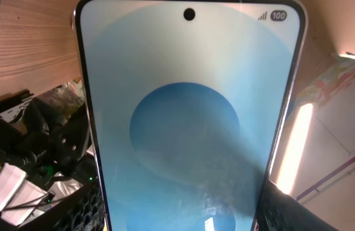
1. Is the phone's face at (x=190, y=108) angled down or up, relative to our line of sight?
Down.
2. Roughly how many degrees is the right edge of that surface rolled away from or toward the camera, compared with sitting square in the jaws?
1 degree toward.
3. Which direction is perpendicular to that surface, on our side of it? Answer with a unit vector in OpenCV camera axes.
(-0.05, 0.36, -0.93)
